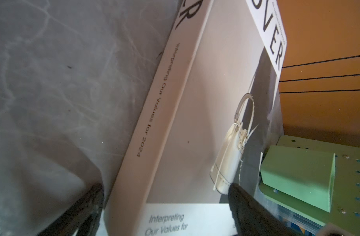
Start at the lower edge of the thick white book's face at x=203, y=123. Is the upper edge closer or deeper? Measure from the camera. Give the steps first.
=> Normal (right, down, forward): x=0.67, y=0.10, z=-0.73
Result: Closer.
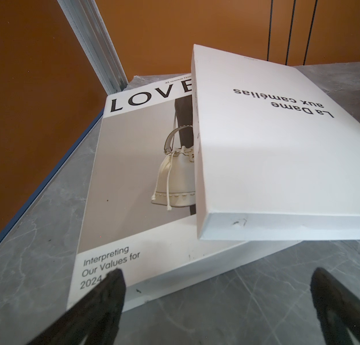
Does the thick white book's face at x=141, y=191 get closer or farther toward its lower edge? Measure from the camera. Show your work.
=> Normal (right, down, forward): x=-0.25, y=-0.65, z=-0.71
Result: Closer.
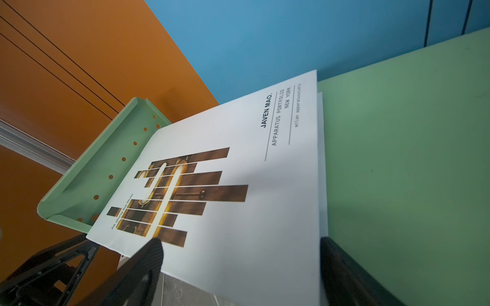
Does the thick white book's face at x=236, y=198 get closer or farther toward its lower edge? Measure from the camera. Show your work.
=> Normal (right, down, forward): x=-0.47, y=-0.58, z=-0.66
Result: Closer.
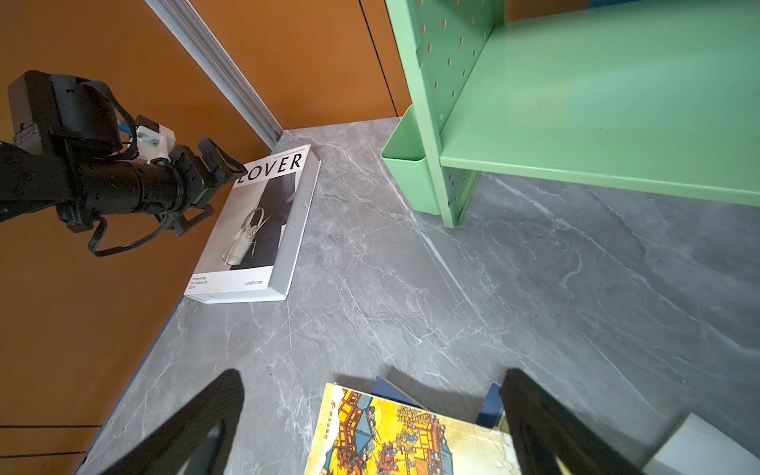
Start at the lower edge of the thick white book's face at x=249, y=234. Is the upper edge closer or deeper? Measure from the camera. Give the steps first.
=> Normal (right, down, forward): x=-0.36, y=-0.51, z=-0.78
Result: Deeper.
